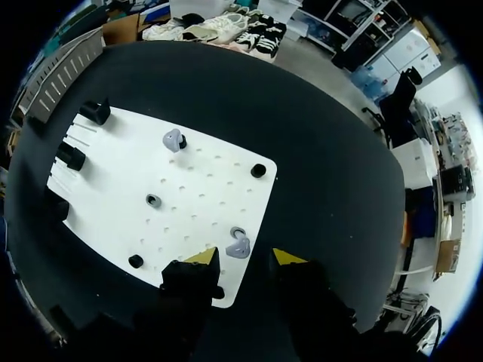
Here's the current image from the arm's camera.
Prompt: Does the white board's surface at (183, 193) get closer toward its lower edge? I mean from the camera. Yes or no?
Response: yes

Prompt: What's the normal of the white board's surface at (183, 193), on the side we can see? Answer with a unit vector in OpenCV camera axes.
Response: (0.20, -0.22, -0.95)

